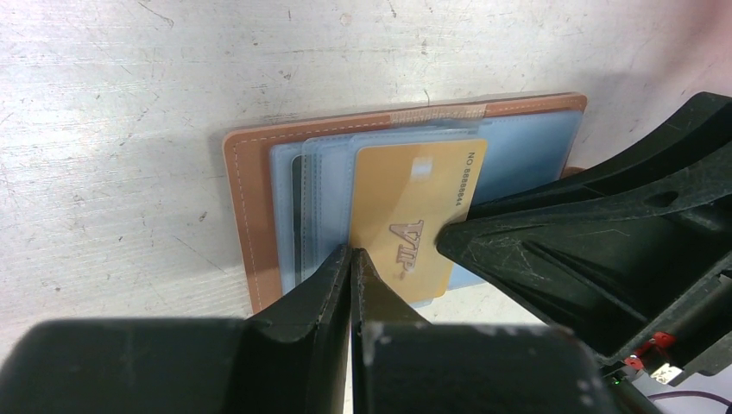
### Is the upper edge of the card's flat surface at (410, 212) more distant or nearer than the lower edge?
Nearer

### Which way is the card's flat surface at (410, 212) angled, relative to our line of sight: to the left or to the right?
To the right

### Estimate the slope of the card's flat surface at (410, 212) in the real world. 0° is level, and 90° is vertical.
5°

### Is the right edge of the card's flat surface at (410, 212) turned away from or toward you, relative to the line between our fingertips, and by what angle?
Away from me by 19°

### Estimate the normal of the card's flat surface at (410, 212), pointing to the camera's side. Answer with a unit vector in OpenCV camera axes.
x=0.32, y=0.52, z=-0.79

